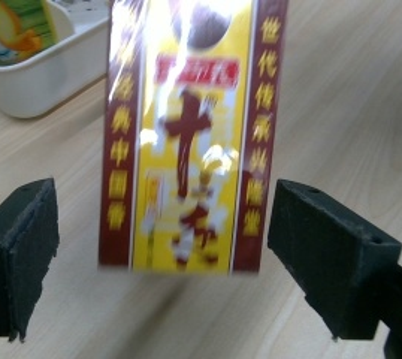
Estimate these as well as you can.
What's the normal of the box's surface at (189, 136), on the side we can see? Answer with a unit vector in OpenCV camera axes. x=0.16, y=0.07, z=-0.98
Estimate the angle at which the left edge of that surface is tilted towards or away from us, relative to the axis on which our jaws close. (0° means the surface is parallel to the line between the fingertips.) 2 degrees away from us
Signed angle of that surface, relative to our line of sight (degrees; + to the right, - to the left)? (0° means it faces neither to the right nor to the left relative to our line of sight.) 7
